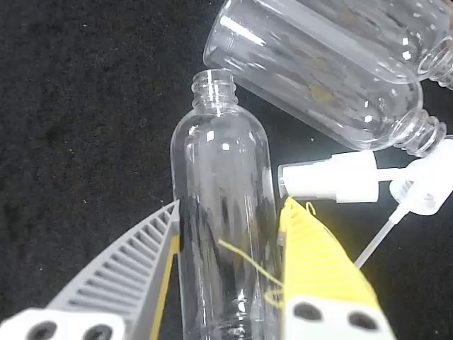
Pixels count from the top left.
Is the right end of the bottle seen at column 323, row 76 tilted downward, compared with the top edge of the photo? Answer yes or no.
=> yes
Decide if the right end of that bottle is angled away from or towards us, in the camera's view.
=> away
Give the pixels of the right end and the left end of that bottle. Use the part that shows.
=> column 433, row 148 and column 220, row 9
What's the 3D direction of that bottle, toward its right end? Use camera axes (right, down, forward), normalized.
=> (0.85, 0.51, 0.12)
